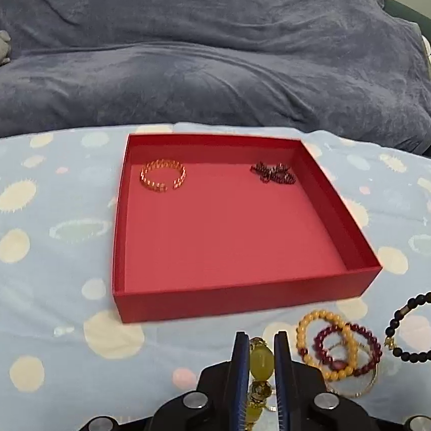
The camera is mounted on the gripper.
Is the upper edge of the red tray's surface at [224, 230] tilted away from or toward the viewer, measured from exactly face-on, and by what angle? 44° away.
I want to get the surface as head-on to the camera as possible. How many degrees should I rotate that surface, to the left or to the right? Turn it 10° left.
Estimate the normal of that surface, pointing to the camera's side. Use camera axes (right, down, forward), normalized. x=0.11, y=-0.73, z=-0.68
